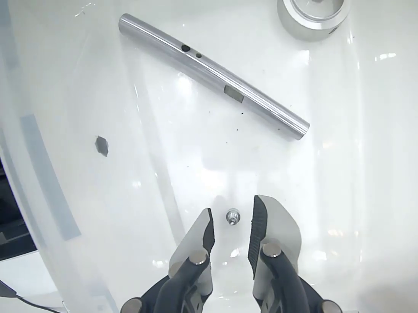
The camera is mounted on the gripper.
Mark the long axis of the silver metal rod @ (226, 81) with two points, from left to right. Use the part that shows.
(119, 18) and (305, 133)

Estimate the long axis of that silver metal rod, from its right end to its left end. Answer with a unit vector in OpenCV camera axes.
x=-0.86, y=-0.50, z=0.11

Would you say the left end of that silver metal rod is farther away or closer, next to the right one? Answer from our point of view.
farther away

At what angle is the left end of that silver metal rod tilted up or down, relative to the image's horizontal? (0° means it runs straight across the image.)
32° up

